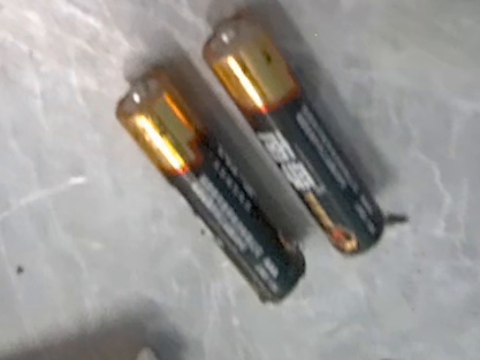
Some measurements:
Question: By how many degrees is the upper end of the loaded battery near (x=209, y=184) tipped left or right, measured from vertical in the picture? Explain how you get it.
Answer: Ends: upper (x=132, y=84); lower (x=291, y=289)
Result: 38 degrees left

